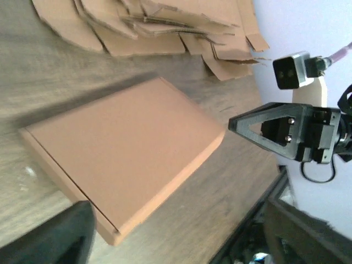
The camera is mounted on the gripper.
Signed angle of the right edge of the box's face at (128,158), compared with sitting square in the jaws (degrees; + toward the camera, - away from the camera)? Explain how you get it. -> Normal (right, down, forward): x=0.24, y=-0.70, z=-0.67
Line between the fingertips: x=1.00, y=-0.01, z=-0.02
Result: -15
